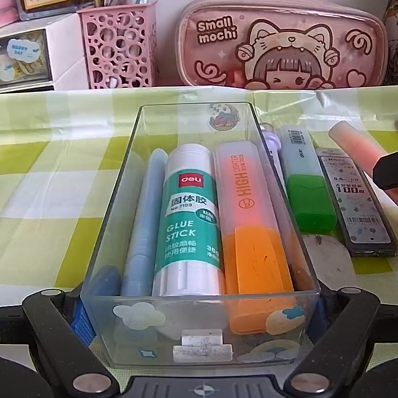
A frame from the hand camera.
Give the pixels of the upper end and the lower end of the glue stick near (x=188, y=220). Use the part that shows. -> (x=189, y=144) and (x=187, y=296)
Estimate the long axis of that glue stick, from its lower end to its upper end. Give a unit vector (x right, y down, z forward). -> [-0.01, -0.58, 0.81]
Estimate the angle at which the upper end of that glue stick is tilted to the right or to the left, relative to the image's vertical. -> to the right by 1 deg
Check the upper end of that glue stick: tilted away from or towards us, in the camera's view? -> away from us
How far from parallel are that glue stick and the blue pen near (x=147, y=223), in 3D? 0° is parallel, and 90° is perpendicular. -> 1 deg
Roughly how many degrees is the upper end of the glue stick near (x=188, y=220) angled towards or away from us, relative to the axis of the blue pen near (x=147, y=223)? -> towards us by 1 deg
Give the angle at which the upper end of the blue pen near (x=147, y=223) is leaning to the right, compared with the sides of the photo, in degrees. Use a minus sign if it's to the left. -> 10
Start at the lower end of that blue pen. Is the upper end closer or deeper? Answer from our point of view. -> deeper
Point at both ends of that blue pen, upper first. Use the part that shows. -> (x=161, y=149) and (x=135, y=298)
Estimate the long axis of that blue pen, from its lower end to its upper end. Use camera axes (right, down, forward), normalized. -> [0.00, -0.57, 0.82]
